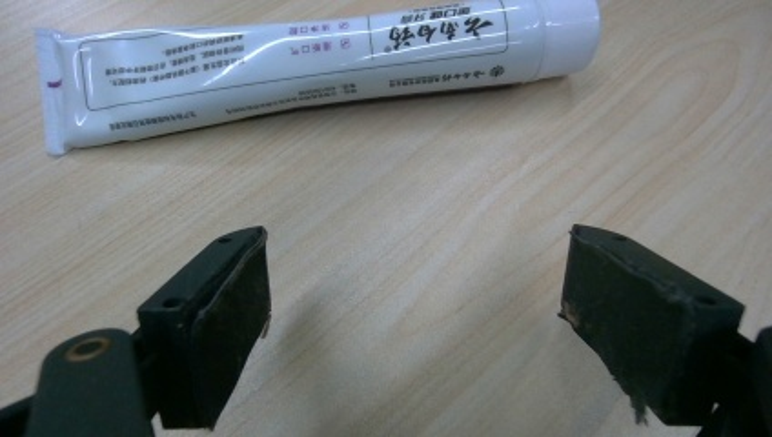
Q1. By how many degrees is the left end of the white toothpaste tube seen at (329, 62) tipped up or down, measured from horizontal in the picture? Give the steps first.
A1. Ends: left (23, 92); right (598, 37)
Result: 6 degrees down

